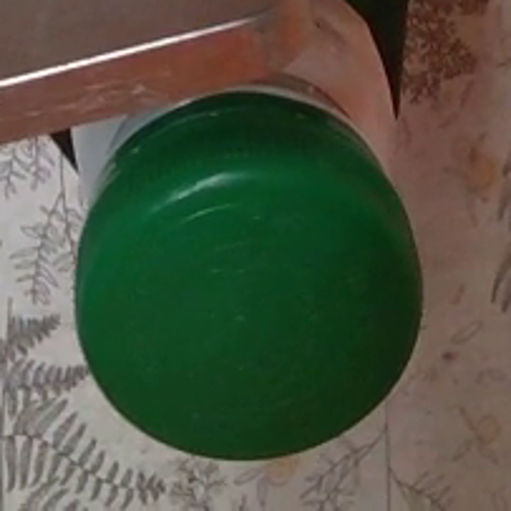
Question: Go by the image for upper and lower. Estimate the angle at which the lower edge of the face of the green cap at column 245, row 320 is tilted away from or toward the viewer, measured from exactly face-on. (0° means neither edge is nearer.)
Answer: 39° away

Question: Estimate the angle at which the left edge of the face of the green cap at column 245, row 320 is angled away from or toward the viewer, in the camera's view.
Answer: 3° toward

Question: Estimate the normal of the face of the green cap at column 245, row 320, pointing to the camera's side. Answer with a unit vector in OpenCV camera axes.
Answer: (0.05, 0.58, -0.81)

